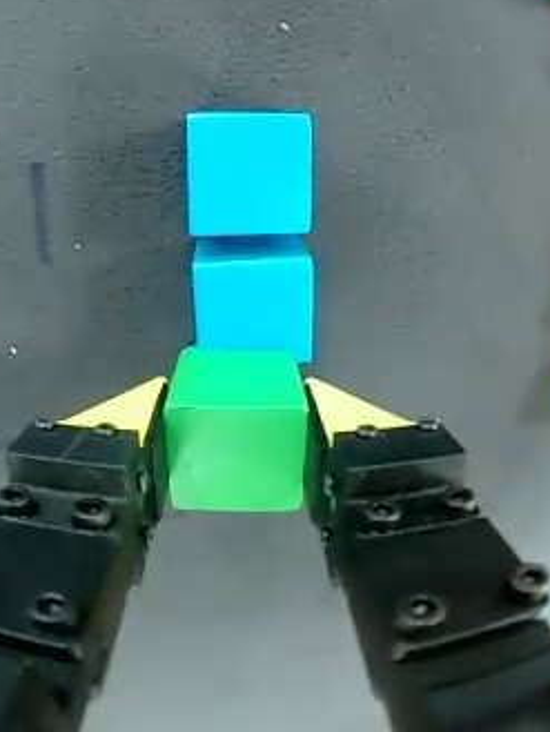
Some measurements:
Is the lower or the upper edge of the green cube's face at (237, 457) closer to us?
Upper
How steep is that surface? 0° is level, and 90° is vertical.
8°
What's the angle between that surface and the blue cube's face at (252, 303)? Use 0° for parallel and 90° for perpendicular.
7°
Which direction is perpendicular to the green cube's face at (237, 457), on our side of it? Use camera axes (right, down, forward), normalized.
x=0.06, y=0.37, z=-0.93
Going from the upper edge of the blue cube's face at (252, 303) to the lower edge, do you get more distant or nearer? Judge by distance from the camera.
More distant
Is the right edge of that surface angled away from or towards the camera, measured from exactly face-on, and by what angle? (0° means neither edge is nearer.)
7° away
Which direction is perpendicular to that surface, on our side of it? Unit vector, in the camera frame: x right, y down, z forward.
x=0.16, y=0.42, z=-0.89
